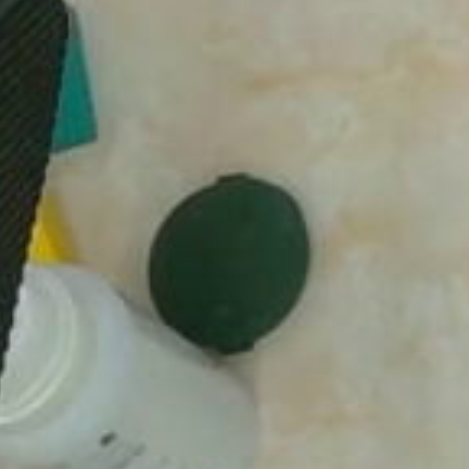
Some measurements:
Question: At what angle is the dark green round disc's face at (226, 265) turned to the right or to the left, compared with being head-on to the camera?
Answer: to the left by 17 degrees

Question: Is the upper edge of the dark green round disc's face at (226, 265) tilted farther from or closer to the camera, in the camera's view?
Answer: farther from the camera

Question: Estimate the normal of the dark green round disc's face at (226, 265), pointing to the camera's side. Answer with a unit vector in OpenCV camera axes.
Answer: [-0.27, -0.24, -0.93]

